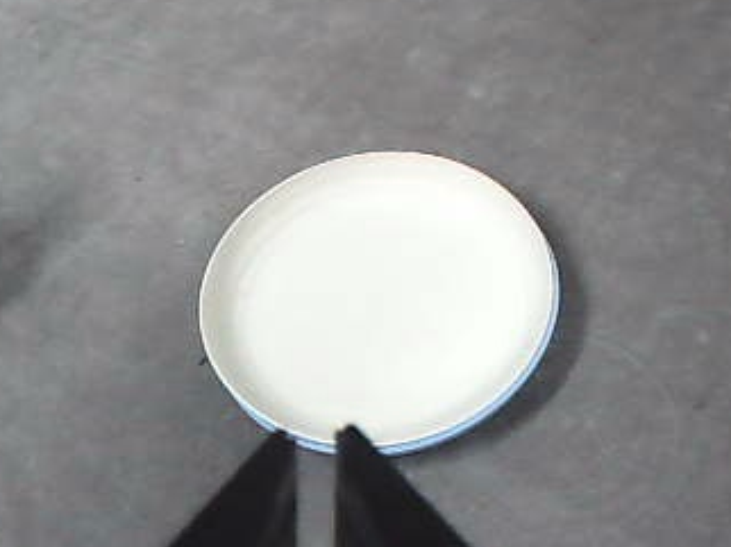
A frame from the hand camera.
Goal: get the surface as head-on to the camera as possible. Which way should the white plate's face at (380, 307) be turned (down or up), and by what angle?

turn it down by 36°

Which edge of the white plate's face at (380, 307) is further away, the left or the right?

the left edge

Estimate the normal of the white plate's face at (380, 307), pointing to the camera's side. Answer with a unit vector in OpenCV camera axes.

[-0.21, -0.60, -0.77]

